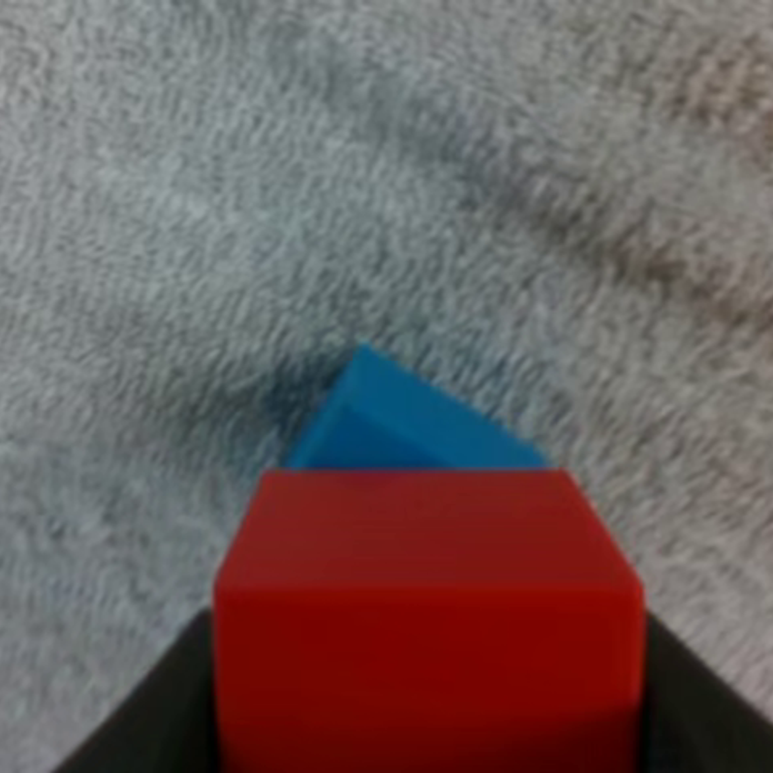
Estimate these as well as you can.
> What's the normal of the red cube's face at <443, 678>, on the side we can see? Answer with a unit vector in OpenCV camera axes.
(0.02, 0.12, -0.99)
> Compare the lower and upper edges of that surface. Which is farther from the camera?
The lower edge.
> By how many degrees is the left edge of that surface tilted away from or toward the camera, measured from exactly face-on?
4° toward the camera.
